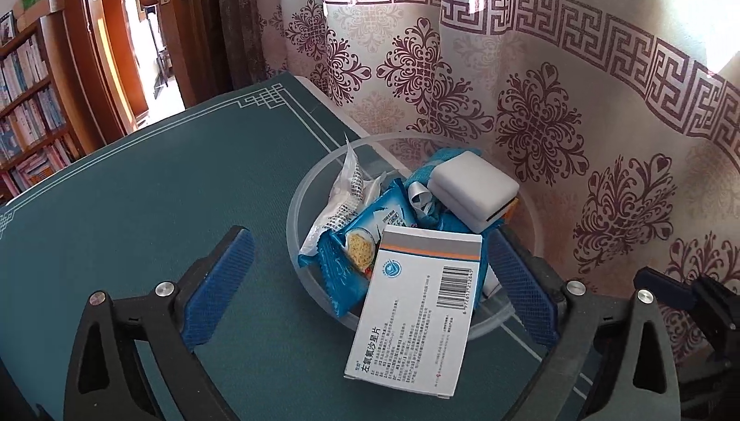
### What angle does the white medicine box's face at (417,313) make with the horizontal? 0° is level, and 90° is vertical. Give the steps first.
Normal (right, down, forward): x=-0.21, y=-0.37, z=-0.91
Up: x=0.02, y=-0.61, z=-0.80
Result: 20 degrees

